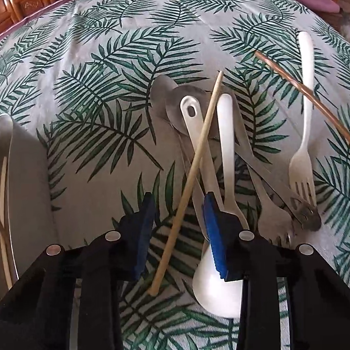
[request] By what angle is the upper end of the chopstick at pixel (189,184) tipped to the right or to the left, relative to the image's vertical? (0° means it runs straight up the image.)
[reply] Right by 17 degrees
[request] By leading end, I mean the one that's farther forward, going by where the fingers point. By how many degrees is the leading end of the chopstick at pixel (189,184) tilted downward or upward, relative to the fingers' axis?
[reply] Up by 55 degrees
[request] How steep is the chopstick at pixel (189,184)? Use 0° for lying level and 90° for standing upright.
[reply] 5 degrees
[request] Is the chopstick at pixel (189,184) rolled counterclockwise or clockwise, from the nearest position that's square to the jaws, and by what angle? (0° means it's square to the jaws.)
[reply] CW by 21 degrees
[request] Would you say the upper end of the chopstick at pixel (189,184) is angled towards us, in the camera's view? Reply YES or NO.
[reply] NO
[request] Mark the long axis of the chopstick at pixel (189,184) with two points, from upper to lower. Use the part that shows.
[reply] (221,70) and (152,295)
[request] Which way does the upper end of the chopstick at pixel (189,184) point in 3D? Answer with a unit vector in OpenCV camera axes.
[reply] x=0.30, y=-0.93, z=0.19
